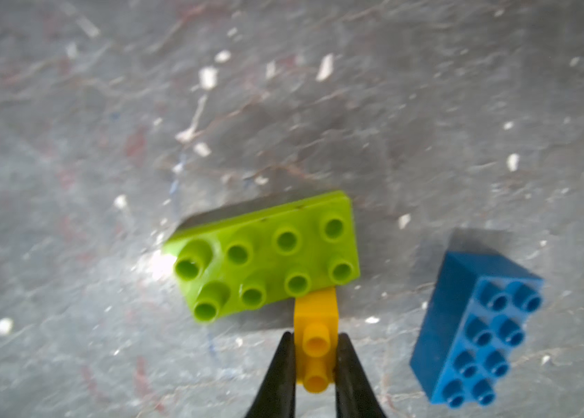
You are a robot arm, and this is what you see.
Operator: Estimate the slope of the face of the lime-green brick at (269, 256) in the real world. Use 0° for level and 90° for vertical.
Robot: 5°.
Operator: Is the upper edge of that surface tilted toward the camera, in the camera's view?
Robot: Yes.
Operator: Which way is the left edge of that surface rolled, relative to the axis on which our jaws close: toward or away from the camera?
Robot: Toward.
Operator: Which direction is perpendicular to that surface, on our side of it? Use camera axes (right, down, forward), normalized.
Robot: [0.02, 0.24, -0.97]
